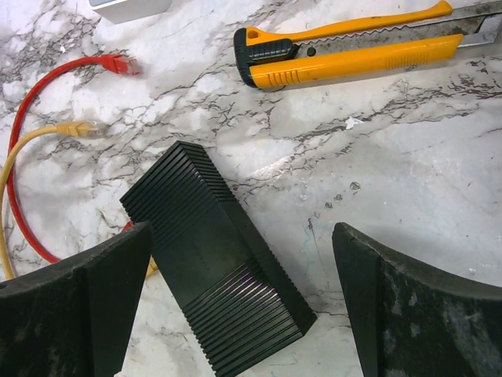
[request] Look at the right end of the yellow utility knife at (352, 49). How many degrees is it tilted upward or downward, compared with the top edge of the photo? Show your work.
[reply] Ends: right (501, 22); left (237, 69)
Result: 10 deg up.
